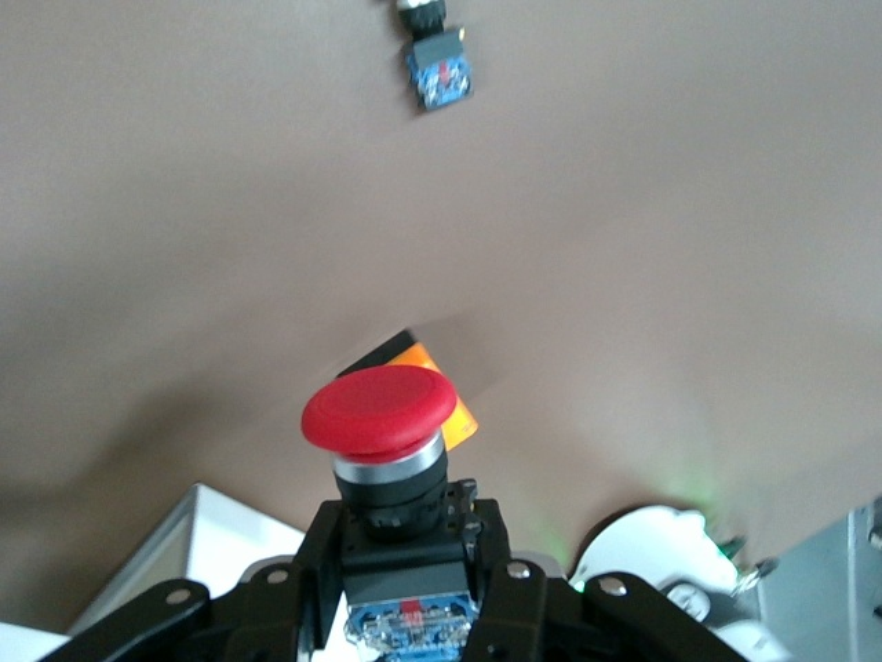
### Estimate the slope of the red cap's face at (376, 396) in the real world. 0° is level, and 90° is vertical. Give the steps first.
Normal (right, down, forward): [-0.05, -0.91, -0.42]
Up: [0.29, 0.41, -0.87]
Result: 88 degrees

